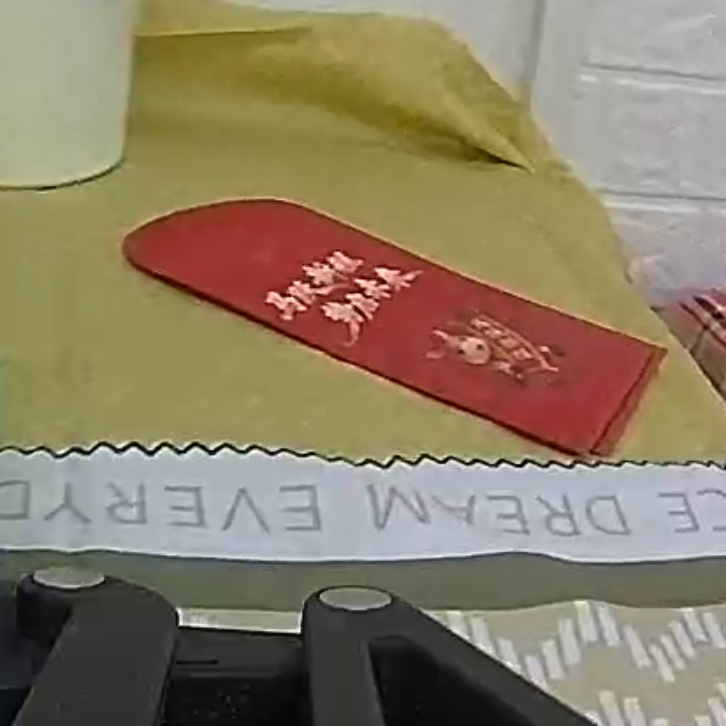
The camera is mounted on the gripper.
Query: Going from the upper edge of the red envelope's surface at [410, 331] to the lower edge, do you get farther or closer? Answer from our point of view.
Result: closer
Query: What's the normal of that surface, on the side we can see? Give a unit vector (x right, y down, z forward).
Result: [0.18, -0.86, -0.48]
